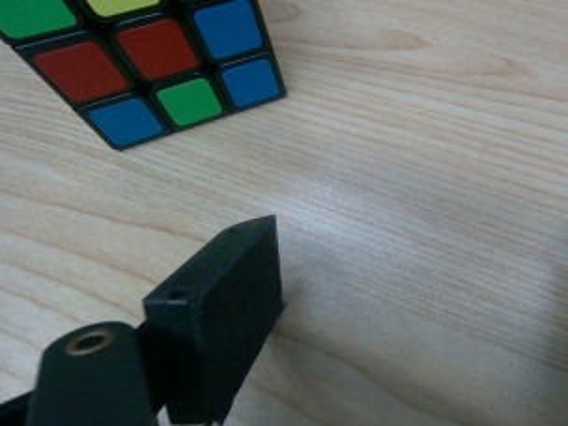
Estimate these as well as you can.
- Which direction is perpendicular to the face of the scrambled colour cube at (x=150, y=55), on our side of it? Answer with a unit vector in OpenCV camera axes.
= [0.28, 0.78, -0.55]
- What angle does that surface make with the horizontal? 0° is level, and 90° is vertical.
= 89°
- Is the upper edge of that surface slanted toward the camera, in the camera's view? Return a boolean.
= true
